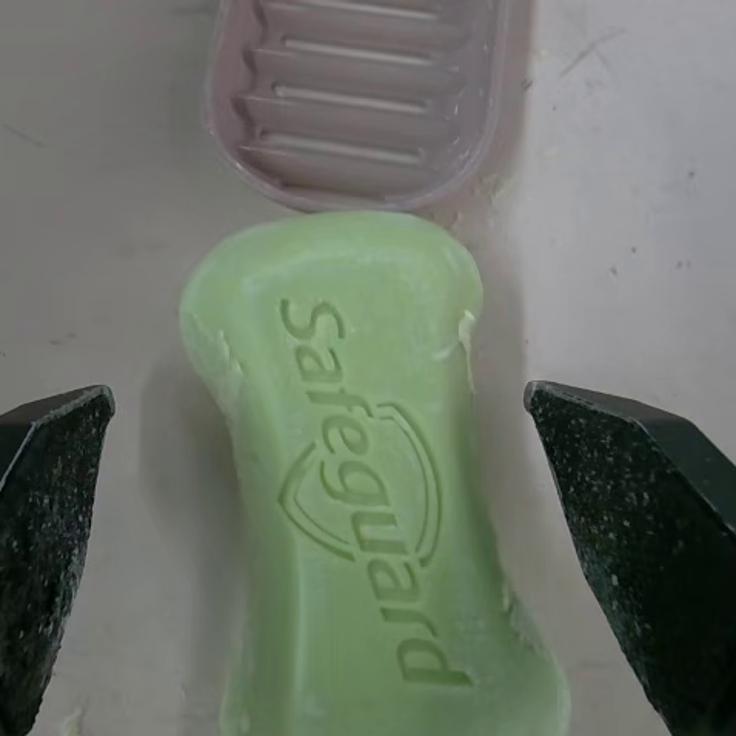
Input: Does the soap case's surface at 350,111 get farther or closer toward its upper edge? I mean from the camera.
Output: Farther.
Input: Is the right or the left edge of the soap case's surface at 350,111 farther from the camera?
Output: The right edge.
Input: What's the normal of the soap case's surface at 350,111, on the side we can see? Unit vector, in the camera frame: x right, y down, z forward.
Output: [0.17, -0.24, -0.96]
